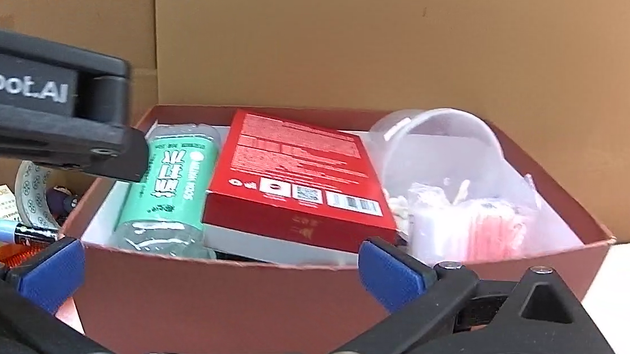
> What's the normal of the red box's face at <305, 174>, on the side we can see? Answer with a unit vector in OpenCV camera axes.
(0.26, -0.84, -0.48)
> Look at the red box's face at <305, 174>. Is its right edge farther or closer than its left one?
farther
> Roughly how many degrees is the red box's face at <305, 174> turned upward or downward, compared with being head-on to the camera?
61° up
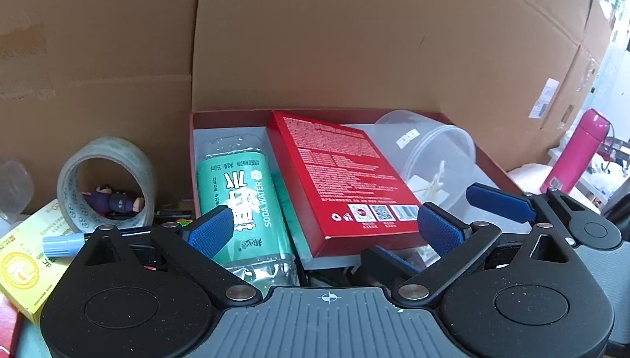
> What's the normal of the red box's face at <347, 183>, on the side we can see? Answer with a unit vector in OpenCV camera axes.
(0.34, -0.74, -0.58)
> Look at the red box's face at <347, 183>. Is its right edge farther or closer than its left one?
farther
